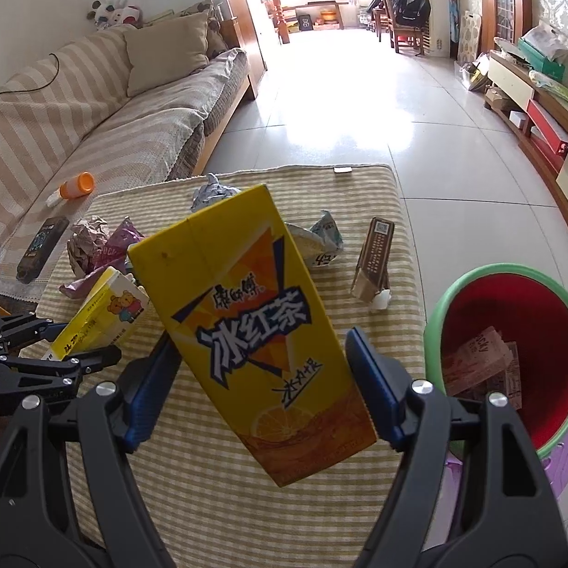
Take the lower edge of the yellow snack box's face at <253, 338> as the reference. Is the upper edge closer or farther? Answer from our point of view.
Closer.

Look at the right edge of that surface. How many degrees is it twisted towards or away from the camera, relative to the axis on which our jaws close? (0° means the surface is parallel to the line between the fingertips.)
Away by 6 degrees.

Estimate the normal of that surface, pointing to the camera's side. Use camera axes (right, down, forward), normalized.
[0.18, 0.14, -0.97]

